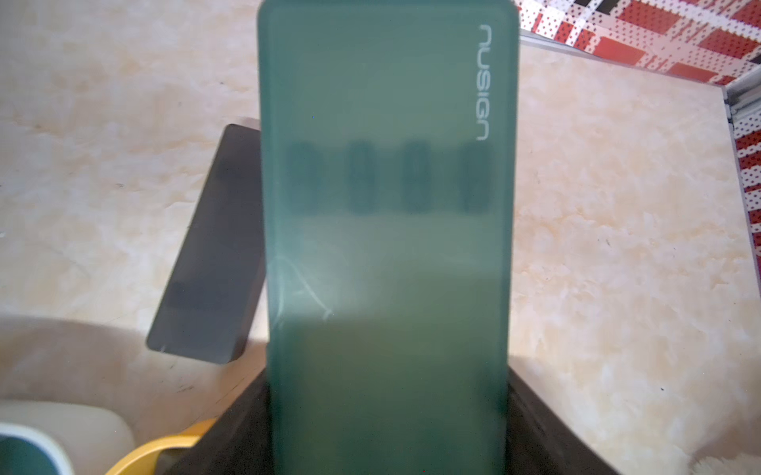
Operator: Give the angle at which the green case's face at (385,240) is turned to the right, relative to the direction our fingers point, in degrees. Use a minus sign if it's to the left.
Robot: 1
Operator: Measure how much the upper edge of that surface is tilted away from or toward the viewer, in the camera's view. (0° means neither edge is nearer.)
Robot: toward the viewer by 6°
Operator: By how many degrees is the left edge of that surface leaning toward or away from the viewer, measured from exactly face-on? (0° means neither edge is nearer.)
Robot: toward the viewer by 1°
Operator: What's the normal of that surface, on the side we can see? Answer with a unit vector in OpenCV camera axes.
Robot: (0.00, 0.10, -0.99)
